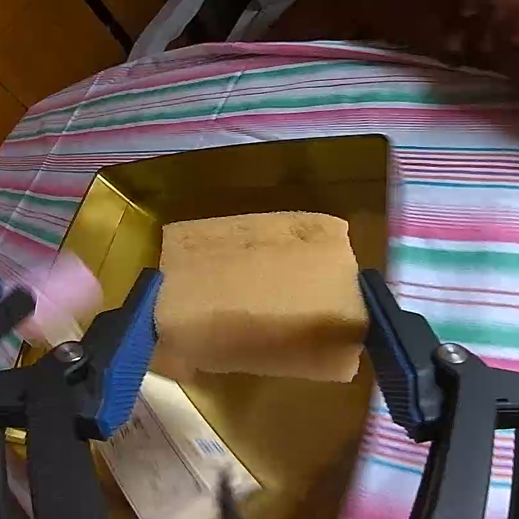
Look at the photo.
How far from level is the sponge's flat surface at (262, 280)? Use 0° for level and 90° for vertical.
24 degrees.
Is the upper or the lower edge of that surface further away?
The upper edge.
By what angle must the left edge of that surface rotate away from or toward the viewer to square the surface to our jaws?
Turn it toward the viewer by 7 degrees.
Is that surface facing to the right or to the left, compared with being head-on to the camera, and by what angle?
To the left by 8 degrees.
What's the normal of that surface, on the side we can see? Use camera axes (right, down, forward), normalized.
(-0.11, -0.65, -0.75)
